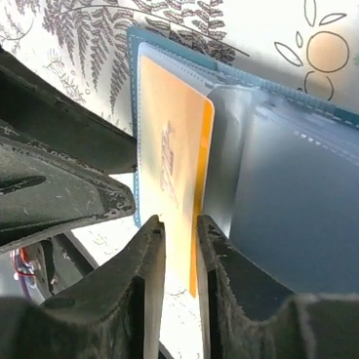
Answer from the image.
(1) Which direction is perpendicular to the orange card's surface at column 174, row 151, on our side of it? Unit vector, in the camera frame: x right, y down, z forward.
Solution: (-0.87, 0.24, -0.43)
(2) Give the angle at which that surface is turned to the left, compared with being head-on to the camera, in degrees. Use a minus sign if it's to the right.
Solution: 64
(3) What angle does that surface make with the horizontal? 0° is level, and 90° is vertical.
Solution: 9 degrees
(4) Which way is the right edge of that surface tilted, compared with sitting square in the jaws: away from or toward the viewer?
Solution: Toward
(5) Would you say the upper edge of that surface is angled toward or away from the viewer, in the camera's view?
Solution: Toward
